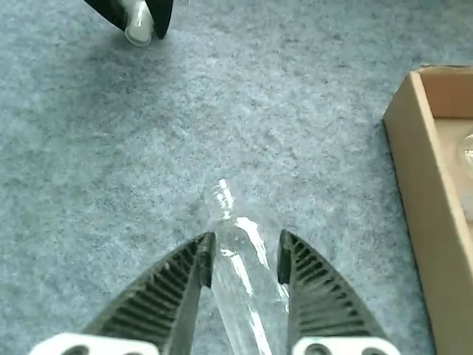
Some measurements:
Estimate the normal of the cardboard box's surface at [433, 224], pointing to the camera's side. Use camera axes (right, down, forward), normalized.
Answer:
x=-1.00, y=0.00, z=0.00
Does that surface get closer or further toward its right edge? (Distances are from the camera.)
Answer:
closer
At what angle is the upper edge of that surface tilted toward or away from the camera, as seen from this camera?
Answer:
4° toward the camera
